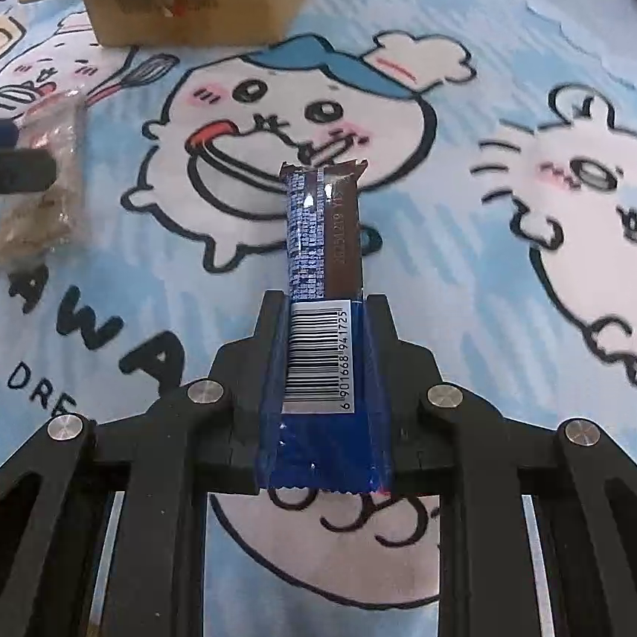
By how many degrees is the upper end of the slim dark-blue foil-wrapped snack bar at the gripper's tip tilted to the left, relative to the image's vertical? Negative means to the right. 0
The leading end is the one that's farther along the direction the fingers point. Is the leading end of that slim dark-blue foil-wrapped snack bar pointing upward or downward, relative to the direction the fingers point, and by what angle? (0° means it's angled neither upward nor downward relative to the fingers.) upward by 33 degrees
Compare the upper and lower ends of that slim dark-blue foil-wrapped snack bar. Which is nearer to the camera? the lower end
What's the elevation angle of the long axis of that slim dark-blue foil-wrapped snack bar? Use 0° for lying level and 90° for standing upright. 0 degrees
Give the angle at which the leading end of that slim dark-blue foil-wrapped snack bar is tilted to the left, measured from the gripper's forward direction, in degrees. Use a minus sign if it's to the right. 0
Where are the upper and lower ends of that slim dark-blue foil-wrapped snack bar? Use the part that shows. 323,163 and 324,494
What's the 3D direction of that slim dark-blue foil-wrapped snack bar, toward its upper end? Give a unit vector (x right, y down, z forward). x=0.00, y=-0.90, z=0.44
